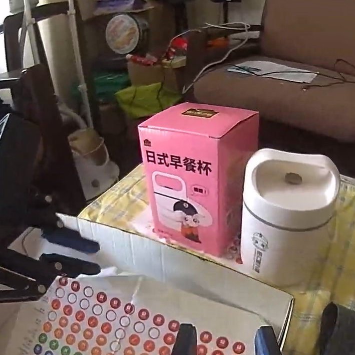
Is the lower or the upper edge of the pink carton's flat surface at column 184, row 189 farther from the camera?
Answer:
lower
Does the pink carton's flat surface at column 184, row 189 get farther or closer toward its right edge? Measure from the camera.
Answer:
closer
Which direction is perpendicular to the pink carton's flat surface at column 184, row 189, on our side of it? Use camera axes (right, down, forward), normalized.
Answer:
x=-0.55, y=0.44, z=-0.71
